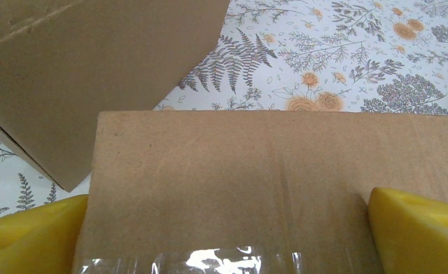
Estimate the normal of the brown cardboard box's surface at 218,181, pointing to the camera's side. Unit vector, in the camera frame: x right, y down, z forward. [0.14, -0.46, -0.87]
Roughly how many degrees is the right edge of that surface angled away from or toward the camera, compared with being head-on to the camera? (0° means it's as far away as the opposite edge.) 7° away from the camera
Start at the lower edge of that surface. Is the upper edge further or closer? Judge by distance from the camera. further
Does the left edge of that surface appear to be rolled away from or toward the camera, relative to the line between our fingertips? toward the camera
